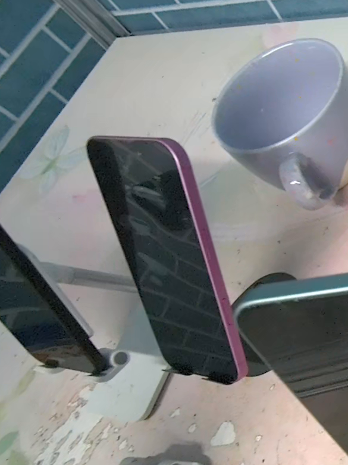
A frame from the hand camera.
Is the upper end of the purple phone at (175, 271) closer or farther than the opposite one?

closer

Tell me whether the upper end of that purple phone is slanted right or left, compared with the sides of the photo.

left

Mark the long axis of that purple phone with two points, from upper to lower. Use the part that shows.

(130, 135) and (213, 389)

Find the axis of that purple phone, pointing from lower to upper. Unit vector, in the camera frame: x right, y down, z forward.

(-0.21, -0.96, -0.19)

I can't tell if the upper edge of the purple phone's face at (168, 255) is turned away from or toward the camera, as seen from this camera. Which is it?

toward the camera

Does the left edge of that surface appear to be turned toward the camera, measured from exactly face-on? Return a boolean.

false

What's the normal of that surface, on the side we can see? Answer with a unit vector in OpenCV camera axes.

(-0.77, 0.28, -0.57)

